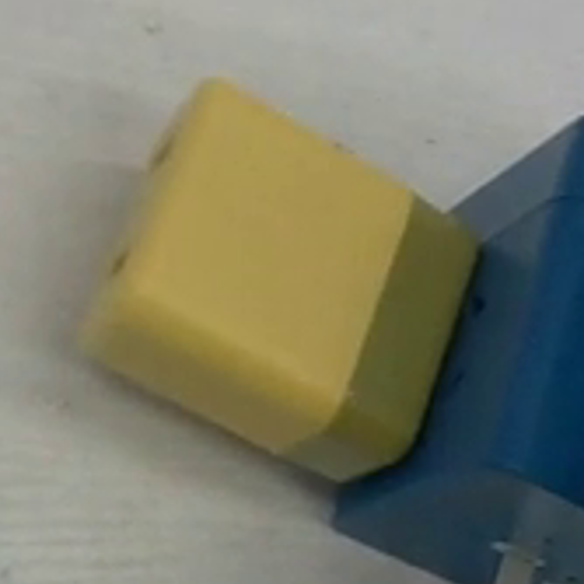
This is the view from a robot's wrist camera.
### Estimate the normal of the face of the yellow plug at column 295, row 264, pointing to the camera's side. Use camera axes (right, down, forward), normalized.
[0.33, -0.29, -0.90]

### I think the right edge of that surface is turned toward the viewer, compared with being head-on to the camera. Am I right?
No.

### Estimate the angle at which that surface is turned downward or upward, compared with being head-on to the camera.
Up by 19 degrees.

